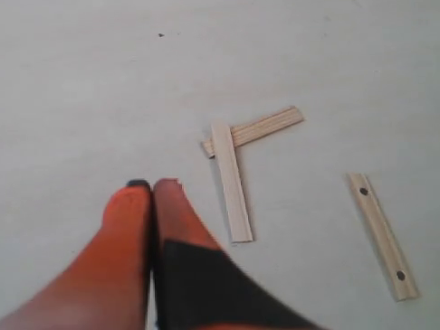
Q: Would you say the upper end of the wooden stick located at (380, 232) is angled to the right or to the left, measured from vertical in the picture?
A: left
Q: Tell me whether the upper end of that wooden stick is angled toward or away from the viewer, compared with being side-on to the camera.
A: away
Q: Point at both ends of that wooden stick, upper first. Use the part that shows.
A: (354, 172) and (409, 298)
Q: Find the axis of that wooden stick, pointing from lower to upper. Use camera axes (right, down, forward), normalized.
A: x=-0.22, y=-0.90, z=0.38
